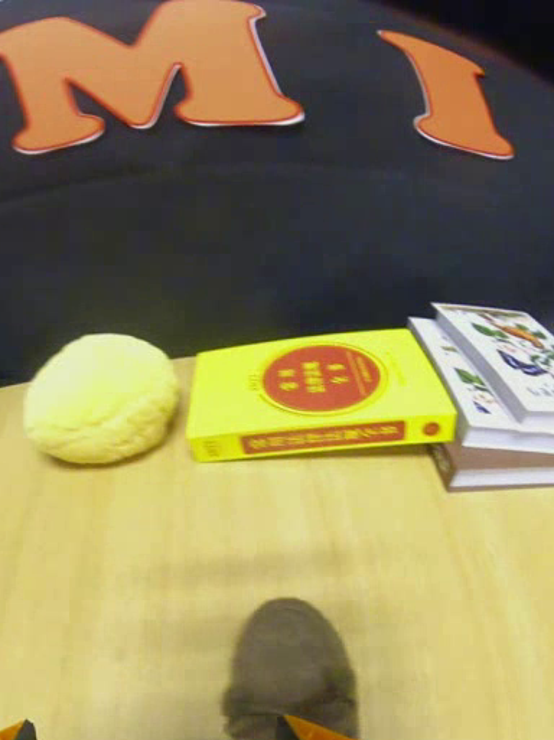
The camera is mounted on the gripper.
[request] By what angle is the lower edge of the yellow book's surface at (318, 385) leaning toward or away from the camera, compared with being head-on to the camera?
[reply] 53 degrees toward the camera
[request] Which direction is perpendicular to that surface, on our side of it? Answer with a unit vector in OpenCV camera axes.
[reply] [-0.16, -0.81, -0.56]
